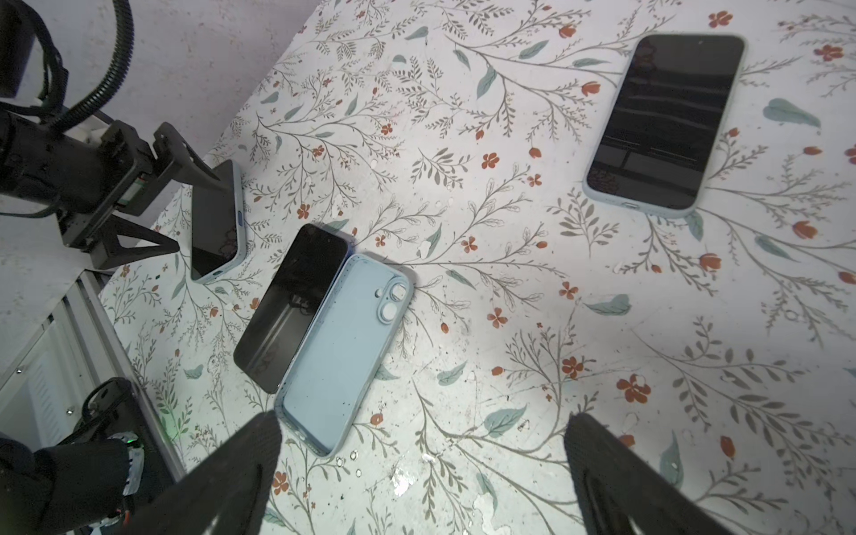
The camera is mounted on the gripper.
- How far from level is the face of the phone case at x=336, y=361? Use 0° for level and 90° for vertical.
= 1 degree
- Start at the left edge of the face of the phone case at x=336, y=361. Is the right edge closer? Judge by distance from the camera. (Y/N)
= Y
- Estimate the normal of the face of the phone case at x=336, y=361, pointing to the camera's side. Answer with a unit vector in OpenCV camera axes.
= (-0.33, -0.32, -0.89)
